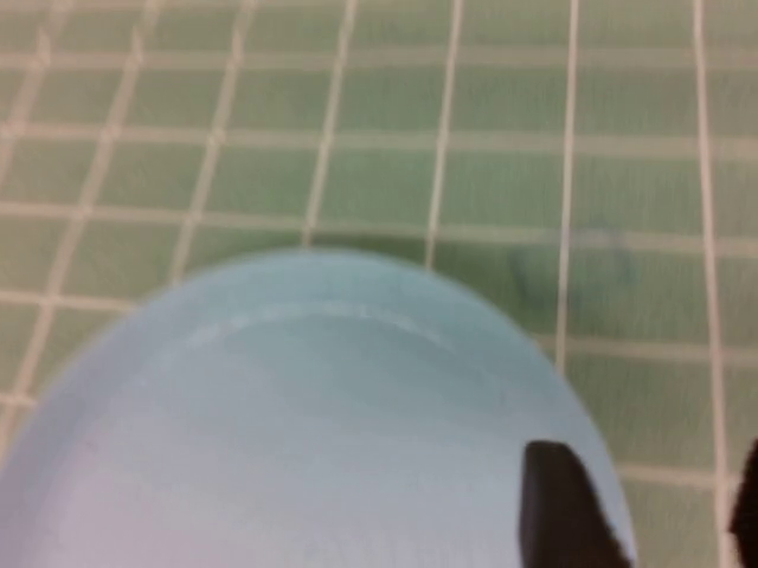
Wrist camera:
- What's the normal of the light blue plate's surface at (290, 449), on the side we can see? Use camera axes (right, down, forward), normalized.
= x=-0.12, y=-0.40, z=-0.91
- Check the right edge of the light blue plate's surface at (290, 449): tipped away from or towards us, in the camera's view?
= towards
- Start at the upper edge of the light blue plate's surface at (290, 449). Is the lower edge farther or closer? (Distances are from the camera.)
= closer
